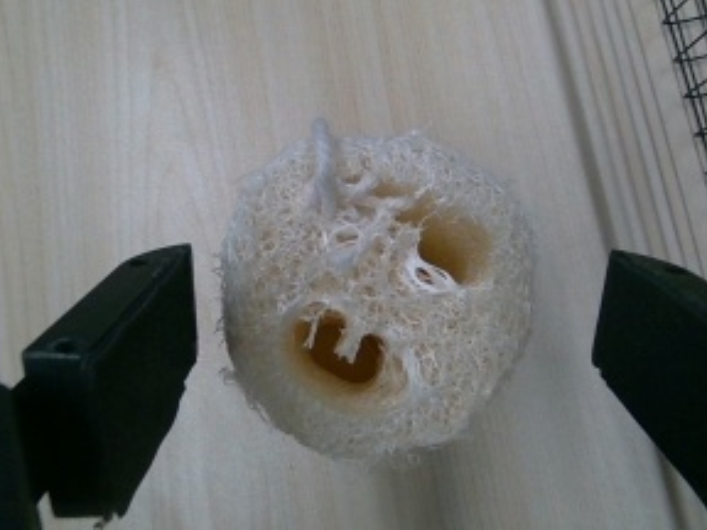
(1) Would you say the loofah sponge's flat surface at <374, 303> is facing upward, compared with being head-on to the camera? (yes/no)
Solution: no
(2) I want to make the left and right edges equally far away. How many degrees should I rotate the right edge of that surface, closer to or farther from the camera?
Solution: turn it 7° closer to the camera
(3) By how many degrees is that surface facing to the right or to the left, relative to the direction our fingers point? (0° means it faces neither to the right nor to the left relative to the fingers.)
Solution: 3° right
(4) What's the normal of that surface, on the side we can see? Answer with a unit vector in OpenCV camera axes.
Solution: x=0.07, y=0.09, z=-0.99
